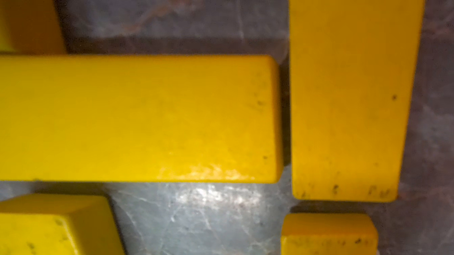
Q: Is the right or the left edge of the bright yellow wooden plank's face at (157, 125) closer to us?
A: The right edge
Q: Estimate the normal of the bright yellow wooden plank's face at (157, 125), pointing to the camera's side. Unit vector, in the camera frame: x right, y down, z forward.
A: (-0.37, 0.09, -0.93)
